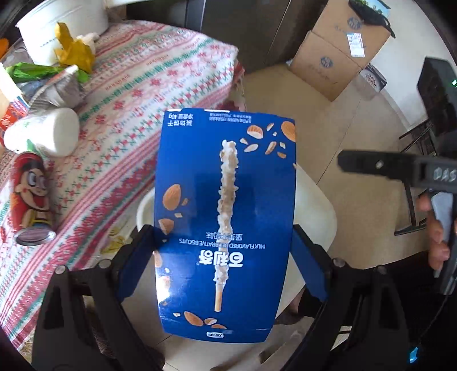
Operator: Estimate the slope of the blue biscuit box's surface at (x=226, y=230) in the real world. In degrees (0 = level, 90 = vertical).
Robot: 16°
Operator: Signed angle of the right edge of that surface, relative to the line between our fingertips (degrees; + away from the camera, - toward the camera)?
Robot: -3
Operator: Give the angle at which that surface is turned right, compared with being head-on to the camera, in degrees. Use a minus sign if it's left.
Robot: 0
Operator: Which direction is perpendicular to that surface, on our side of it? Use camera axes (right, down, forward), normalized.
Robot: (0.01, -0.09, -1.00)
